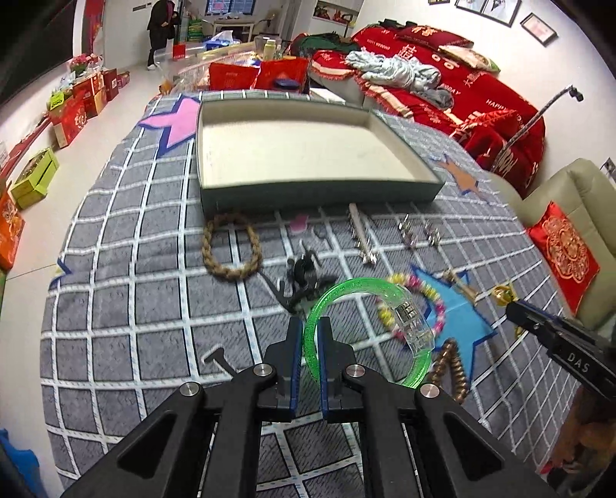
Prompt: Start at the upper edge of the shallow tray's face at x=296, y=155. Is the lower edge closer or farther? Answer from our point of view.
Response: closer

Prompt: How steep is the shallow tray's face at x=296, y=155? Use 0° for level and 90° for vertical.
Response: 0 degrees

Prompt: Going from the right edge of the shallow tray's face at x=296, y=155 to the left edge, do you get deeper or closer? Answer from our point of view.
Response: closer

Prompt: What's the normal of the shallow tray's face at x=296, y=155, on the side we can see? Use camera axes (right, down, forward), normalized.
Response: [0.22, -0.57, -0.79]

